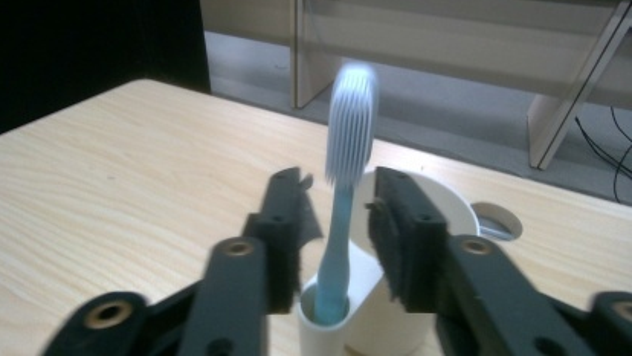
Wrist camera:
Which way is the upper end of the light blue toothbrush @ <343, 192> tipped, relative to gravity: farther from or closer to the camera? farther
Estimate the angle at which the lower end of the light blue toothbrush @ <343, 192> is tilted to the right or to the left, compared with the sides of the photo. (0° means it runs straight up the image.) 6 deg left
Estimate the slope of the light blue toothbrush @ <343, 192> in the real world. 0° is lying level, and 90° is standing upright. 73 deg
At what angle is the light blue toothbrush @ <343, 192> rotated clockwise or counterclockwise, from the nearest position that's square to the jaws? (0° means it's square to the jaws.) 3 deg CW
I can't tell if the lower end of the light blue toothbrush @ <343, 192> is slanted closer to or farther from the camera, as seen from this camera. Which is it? farther
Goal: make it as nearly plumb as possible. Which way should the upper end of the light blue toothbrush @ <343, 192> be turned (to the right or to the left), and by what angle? 0 deg
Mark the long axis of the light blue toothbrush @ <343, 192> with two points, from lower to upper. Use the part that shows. <328, 325> and <358, 63>
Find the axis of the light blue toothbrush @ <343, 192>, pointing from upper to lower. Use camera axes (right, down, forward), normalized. (-0.07, 0.92, 0.37)
